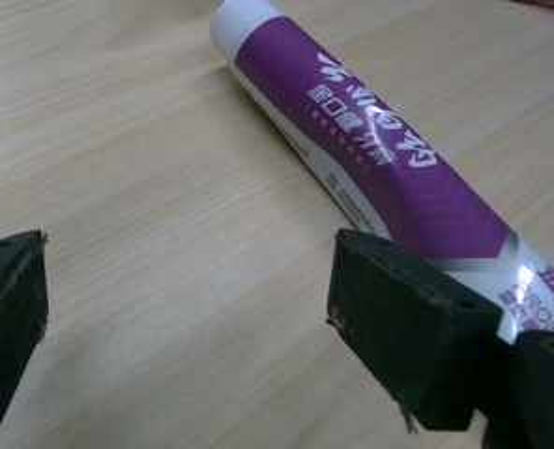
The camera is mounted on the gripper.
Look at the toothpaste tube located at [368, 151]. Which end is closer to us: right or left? right
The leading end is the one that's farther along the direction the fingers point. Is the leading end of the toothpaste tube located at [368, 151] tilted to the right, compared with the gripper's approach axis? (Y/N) N
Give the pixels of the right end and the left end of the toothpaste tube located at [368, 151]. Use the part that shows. [551, 330] and [220, 7]
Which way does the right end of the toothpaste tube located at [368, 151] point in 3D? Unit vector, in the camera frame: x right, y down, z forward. [0.58, 0.77, -0.26]
